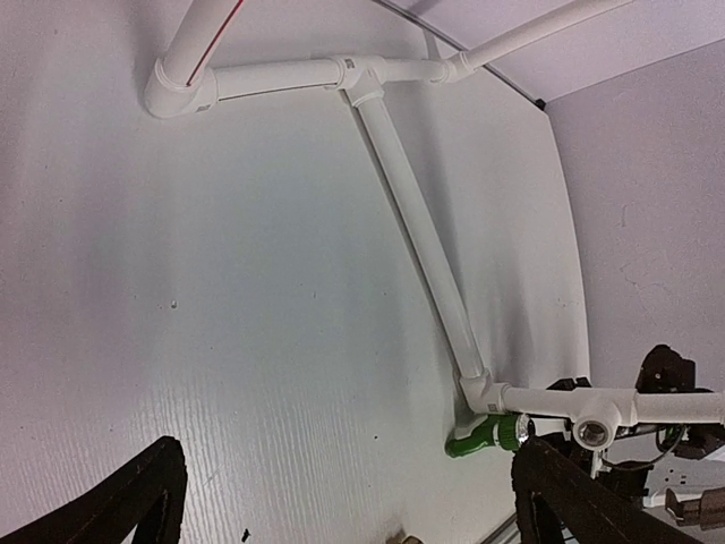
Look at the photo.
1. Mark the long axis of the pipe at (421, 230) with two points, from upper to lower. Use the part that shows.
(355, 74) and (478, 389)
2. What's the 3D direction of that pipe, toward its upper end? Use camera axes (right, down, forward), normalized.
[-0.38, -0.91, -0.15]
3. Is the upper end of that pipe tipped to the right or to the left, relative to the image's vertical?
to the left
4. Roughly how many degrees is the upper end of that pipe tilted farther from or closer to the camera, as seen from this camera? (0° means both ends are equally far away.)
closer to the camera by 8°
